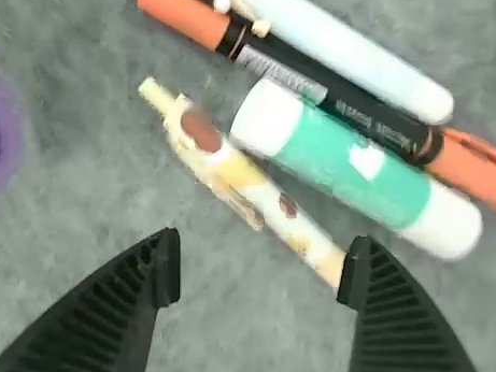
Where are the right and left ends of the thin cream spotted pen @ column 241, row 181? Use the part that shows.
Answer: column 347, row 279 and column 138, row 87
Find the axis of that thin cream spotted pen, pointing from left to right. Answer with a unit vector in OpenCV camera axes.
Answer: (0.72, 0.67, 0.18)
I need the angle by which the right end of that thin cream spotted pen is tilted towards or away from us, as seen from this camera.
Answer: away by 10°
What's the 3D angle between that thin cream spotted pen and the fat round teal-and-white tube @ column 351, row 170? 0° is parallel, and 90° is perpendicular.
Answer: 14°
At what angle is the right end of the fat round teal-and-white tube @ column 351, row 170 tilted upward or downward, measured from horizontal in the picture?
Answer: down by 30°
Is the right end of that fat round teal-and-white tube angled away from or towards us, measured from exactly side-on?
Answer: away
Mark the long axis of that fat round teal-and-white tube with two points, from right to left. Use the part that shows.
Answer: column 477, row 243 and column 240, row 106
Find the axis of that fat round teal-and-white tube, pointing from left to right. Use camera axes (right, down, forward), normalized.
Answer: (0.85, 0.46, 0.24)
